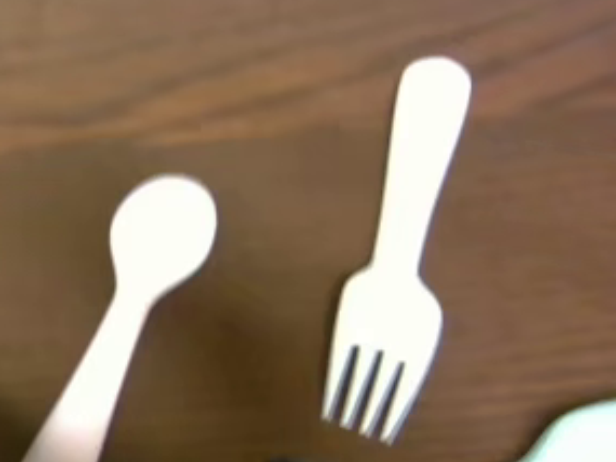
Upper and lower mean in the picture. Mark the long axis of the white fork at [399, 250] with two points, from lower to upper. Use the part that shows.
[363, 434] and [436, 57]
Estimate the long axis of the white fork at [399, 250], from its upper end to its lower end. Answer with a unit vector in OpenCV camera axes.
[-0.18, 0.73, -0.66]
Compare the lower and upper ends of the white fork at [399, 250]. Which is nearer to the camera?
lower
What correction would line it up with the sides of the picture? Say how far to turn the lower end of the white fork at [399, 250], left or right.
turn it right by 11°
